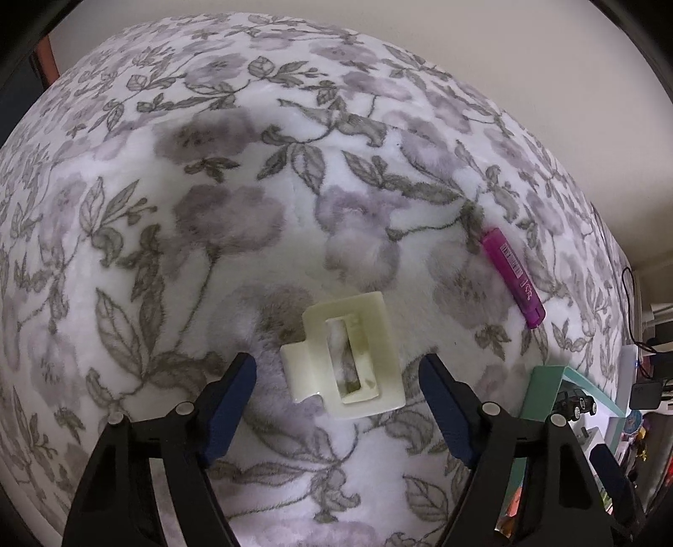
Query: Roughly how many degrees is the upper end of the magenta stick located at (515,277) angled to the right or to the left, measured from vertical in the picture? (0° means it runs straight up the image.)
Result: 30° left
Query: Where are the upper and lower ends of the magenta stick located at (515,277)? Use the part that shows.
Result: (487,232) and (540,325)
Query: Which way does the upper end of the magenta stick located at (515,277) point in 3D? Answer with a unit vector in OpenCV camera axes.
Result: x=-0.59, y=-0.80, z=0.12
